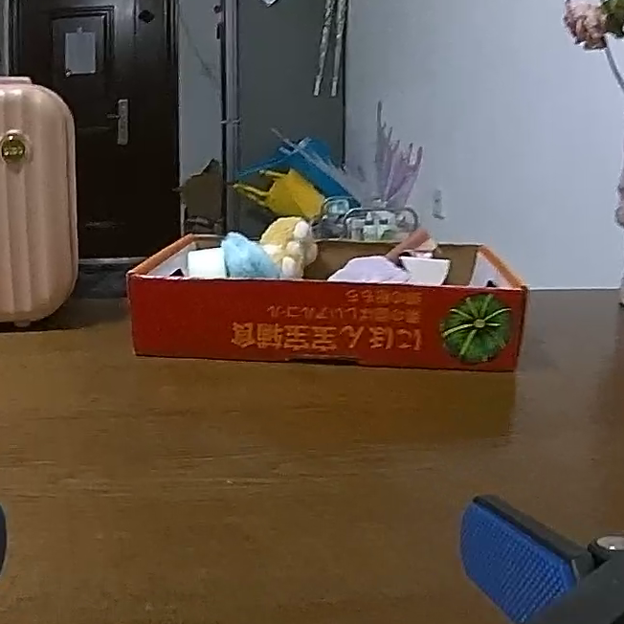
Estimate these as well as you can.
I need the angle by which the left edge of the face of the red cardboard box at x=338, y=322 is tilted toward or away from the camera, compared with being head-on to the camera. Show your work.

Normal (right, down, forward): x=-0.07, y=0.29, z=-0.95
Result: Away by 2 deg.

